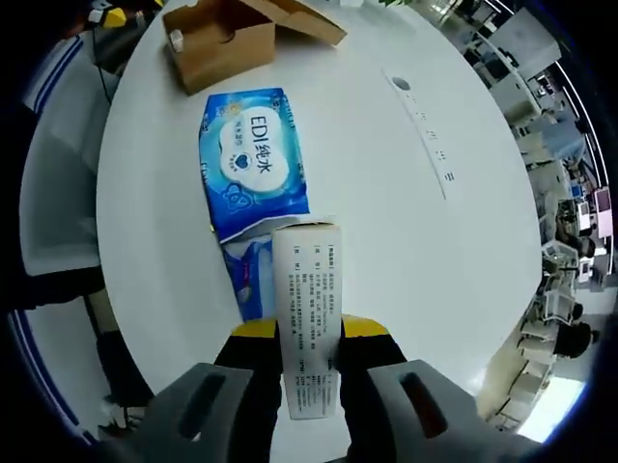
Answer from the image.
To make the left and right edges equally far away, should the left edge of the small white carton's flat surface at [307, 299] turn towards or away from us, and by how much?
turn it away from us by 6°
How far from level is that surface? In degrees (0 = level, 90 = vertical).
5°
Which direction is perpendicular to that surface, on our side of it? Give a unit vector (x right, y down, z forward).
x=0.10, y=-0.04, z=-0.99
